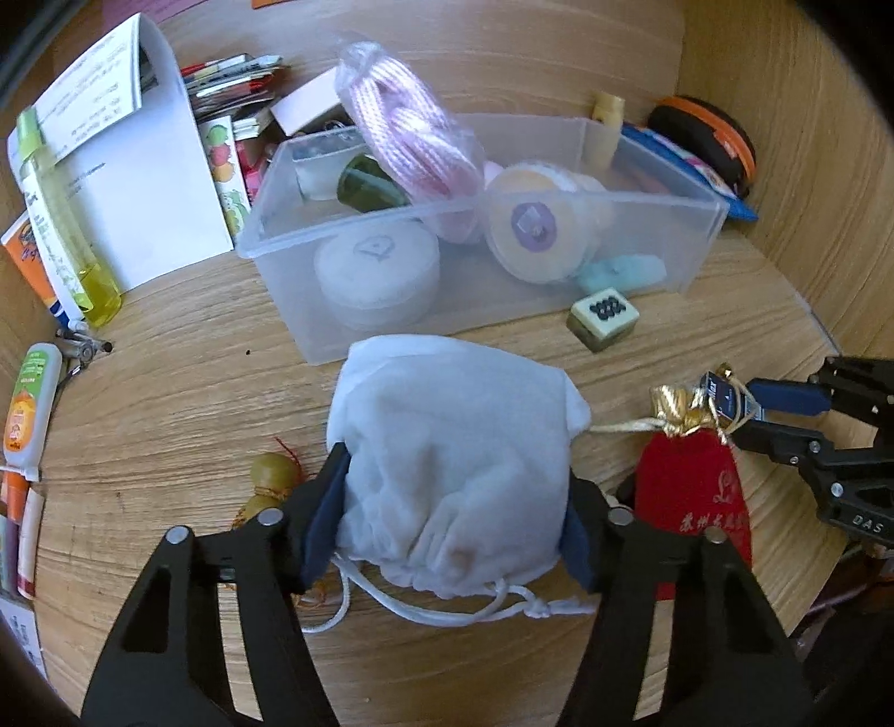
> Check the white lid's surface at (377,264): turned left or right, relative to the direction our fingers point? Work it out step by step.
Normal (right, down, forward): (0.30, 0.81, -0.50)
Fingers: (-0.01, -0.27, 0.96)
Result: right
